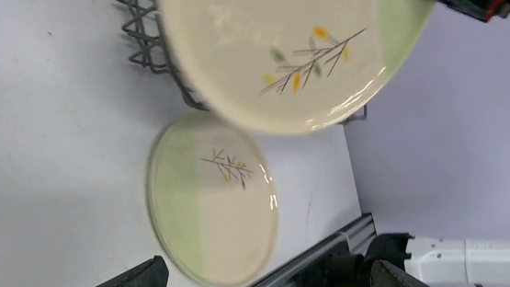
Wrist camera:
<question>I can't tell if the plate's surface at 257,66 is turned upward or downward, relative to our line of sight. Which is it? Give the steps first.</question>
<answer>Normal (right, down, forward): (0.53, 0.46, -0.71)
Result: down</answer>
